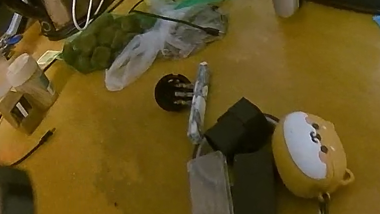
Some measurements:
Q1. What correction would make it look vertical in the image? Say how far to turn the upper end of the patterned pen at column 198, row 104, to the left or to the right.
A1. Turn it 8° left

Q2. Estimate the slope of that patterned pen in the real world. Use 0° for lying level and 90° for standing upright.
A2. 5°

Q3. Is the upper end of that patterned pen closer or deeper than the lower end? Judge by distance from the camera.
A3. Deeper

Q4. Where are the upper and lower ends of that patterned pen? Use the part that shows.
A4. column 204, row 62 and column 193, row 146

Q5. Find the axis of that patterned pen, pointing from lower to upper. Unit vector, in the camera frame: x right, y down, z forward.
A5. [0.09, -0.63, 0.77]

